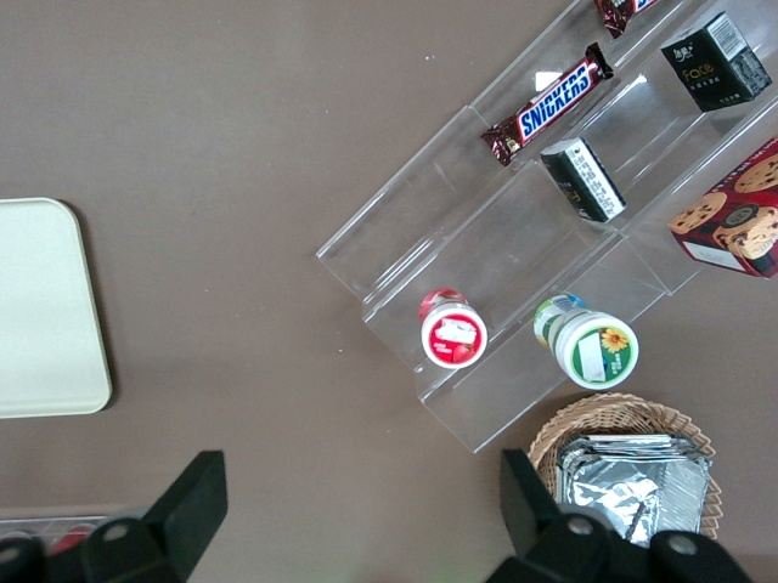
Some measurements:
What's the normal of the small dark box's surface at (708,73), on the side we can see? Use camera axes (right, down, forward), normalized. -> x=-0.73, y=0.68, z=0.05
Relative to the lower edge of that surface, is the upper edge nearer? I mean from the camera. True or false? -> True
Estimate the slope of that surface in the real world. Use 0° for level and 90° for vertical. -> 84°
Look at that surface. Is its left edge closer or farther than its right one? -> Farther
